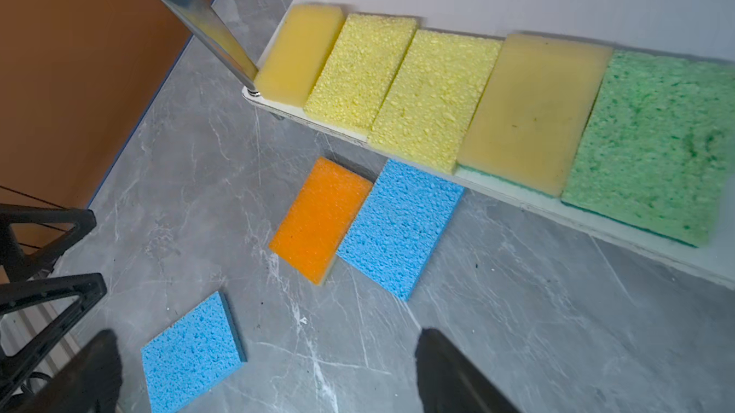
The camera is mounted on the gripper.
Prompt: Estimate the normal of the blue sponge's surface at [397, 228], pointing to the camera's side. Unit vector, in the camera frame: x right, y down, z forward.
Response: (-0.23, -0.28, -0.93)

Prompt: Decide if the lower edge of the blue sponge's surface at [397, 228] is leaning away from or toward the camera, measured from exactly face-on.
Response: toward the camera

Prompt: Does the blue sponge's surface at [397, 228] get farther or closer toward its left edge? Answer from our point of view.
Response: farther

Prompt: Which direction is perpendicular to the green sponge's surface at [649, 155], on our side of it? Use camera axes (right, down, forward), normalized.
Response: (-0.22, -0.26, -0.94)

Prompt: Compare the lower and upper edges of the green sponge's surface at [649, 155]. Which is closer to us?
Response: the lower edge

